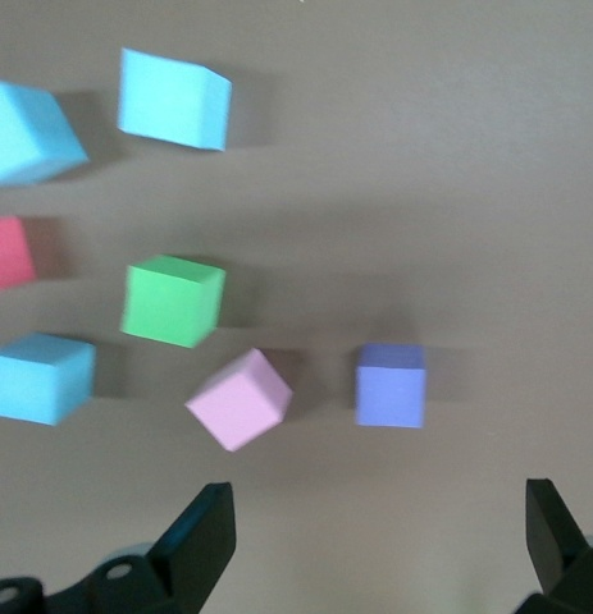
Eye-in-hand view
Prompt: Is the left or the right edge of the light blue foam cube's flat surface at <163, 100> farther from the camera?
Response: The left edge.

